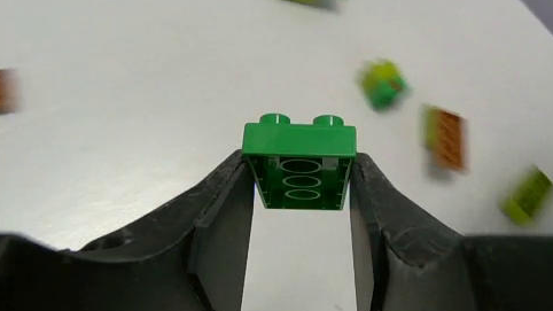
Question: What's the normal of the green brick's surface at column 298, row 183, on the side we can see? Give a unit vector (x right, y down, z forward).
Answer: [-0.07, 0.90, -0.43]

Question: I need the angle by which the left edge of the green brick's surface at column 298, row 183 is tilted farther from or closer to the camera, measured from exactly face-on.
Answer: farther from the camera by 6 deg

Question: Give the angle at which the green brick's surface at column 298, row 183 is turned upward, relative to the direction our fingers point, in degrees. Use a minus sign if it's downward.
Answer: -8

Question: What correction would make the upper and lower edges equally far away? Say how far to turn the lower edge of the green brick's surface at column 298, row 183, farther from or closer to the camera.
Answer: turn it closer to the camera by 68 deg

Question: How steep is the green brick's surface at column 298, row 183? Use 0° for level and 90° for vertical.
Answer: 88 deg

